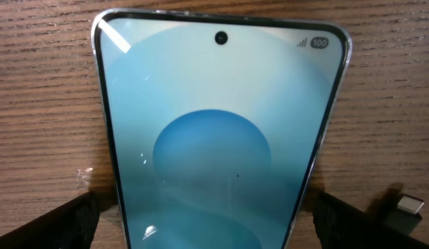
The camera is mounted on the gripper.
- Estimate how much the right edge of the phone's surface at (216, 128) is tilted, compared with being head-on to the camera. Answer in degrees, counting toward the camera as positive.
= -2
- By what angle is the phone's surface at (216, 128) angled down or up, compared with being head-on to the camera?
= Down by 28 degrees.
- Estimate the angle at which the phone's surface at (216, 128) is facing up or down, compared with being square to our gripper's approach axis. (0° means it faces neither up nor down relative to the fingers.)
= Down by 1 degree.
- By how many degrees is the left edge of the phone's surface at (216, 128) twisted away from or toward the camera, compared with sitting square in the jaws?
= 0 degrees.
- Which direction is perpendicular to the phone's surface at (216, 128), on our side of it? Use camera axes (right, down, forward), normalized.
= x=0.02, y=0.45, z=-0.89
